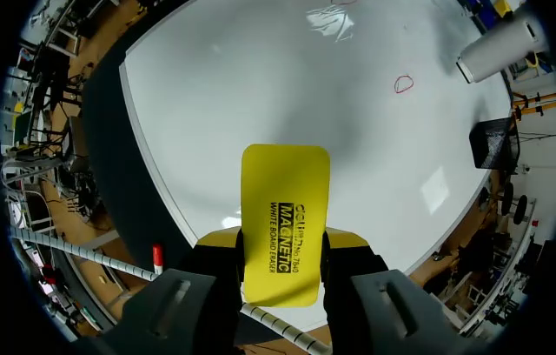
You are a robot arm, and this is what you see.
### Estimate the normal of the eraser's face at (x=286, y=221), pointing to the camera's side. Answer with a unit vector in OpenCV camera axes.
[0.00, 0.02, -1.00]

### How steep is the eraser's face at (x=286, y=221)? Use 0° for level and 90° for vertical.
6 degrees.

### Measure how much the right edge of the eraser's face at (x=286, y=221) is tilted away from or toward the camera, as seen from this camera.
Away from the camera by 3 degrees.

